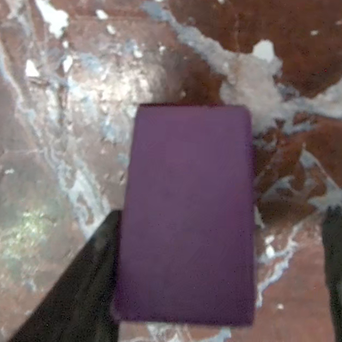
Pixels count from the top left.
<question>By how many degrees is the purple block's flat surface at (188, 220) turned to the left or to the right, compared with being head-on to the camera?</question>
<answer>to the left by 10 degrees</answer>
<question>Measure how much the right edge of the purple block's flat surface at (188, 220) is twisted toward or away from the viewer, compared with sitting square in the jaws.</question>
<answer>toward the viewer by 6 degrees</answer>
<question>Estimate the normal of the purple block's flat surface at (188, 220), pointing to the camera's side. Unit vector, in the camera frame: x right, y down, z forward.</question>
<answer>(-0.21, 0.06, -0.98)</answer>
